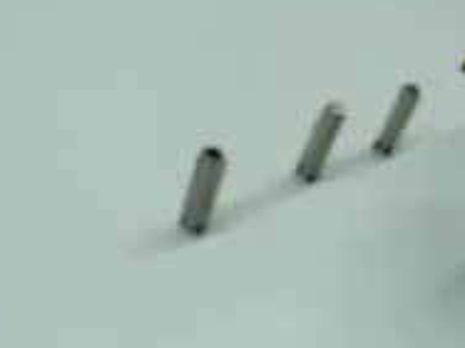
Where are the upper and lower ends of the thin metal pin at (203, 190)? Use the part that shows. (216, 148) and (190, 233)
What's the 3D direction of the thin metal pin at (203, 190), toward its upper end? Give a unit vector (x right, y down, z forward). (0.23, -0.68, -0.69)
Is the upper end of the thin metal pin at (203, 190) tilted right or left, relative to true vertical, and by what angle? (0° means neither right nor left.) right by 1°
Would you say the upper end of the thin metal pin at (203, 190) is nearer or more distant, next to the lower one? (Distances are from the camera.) nearer
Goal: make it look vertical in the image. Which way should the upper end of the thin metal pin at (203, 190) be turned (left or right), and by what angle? turn it left by 17°
